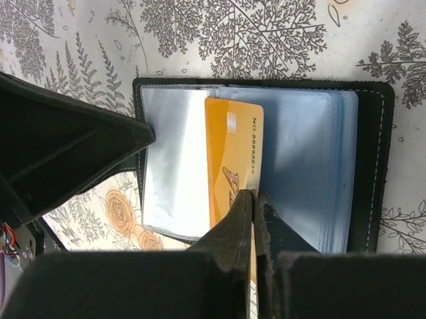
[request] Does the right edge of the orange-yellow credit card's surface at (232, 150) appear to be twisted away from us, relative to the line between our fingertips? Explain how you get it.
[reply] Normal (right, down, forward): x=-0.78, y=0.15, z=-0.61
Line between the fingertips: x=0.99, y=-0.01, z=-0.15
Result: no
